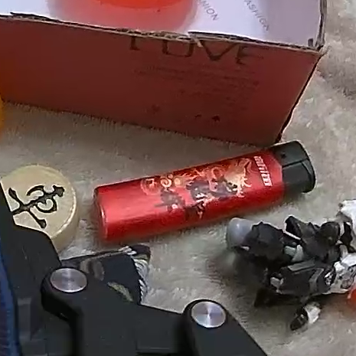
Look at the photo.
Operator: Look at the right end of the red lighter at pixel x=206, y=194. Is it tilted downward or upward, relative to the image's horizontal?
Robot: up
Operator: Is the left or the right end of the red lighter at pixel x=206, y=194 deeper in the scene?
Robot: right
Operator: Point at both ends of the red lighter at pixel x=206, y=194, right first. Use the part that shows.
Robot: x=312, y=161 and x=97, y=220
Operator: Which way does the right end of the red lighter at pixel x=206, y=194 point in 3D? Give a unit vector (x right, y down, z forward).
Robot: x=0.93, y=-0.20, z=0.30
